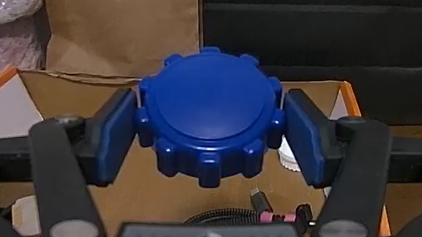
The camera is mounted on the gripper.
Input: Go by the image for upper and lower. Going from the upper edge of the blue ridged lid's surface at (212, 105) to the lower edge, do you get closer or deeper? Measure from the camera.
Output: Closer
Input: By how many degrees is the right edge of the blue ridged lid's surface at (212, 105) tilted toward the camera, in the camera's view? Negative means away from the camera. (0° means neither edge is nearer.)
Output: -5
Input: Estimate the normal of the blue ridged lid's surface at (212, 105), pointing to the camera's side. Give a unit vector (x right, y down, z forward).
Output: [0.06, -0.57, -0.82]
